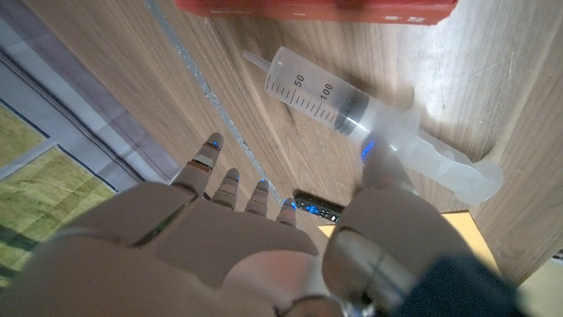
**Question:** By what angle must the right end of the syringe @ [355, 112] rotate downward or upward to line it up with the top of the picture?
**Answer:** Turn it up by 29°.

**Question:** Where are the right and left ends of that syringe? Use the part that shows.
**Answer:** [496, 191] and [244, 50]

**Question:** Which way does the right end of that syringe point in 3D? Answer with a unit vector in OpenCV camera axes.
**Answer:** (0.89, 0.46, -0.02)

